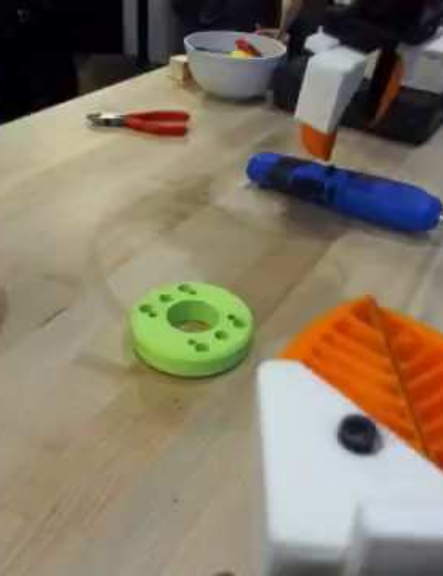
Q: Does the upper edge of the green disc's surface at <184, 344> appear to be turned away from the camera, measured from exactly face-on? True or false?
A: true
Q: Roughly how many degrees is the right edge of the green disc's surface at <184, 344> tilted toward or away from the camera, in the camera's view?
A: 2° away
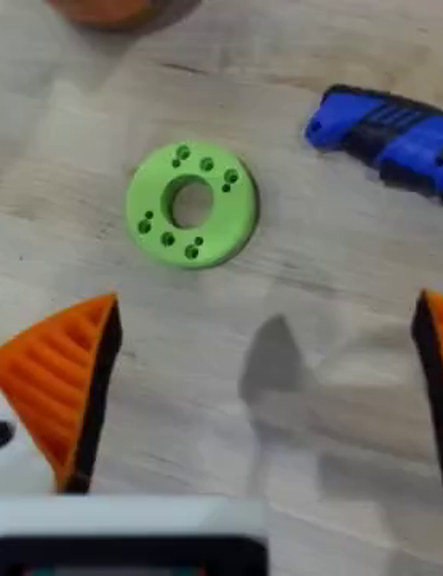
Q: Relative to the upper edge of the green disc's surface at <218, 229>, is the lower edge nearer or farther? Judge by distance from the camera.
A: nearer
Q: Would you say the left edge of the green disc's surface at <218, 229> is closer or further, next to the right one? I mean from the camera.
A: further
